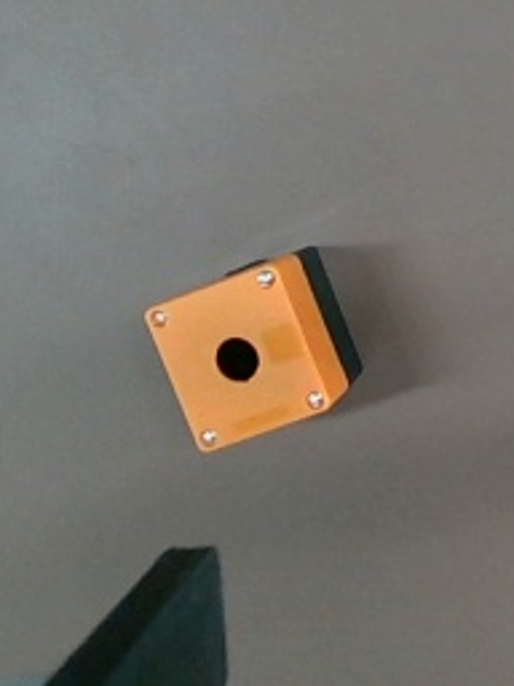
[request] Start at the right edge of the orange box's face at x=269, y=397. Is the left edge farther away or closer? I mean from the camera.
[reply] Farther away
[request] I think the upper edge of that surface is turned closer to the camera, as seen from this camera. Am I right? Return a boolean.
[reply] True
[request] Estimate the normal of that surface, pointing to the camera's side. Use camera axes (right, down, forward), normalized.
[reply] x=-0.34, y=0.23, z=-0.91
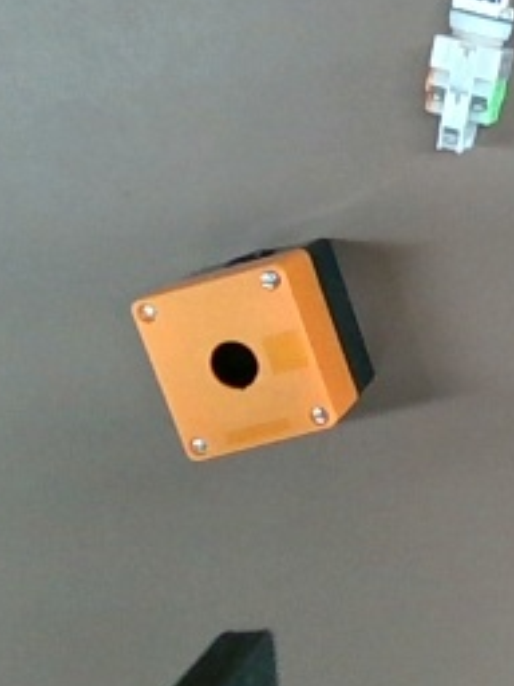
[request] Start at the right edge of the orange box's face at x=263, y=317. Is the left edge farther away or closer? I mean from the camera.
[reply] Farther away
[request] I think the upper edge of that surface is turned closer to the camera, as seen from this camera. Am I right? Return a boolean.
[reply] True
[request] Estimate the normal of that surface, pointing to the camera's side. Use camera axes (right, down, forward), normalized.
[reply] x=-0.35, y=0.27, z=-0.90
